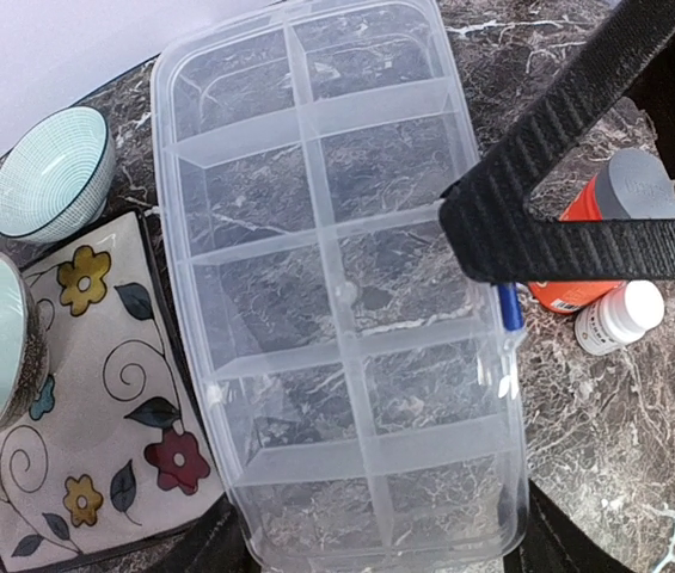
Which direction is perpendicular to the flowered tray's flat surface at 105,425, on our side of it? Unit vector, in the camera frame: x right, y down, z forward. (-0.09, -0.35, -0.93)
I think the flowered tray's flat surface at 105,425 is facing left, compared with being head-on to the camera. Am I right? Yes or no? Yes.
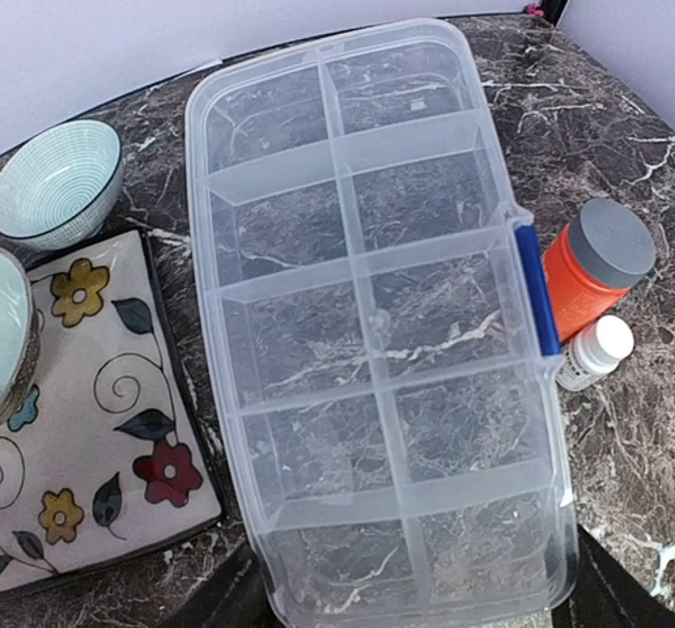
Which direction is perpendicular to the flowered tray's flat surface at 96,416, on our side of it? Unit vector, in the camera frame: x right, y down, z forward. (0.01, -0.44, -0.90)
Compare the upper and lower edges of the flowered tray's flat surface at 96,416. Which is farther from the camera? Upper.
